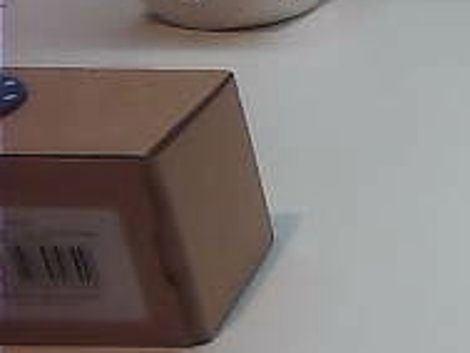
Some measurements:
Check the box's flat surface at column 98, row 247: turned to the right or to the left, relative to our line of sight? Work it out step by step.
Normal (right, down, forward): [-0.36, 0.44, -0.82]
Result: Left.

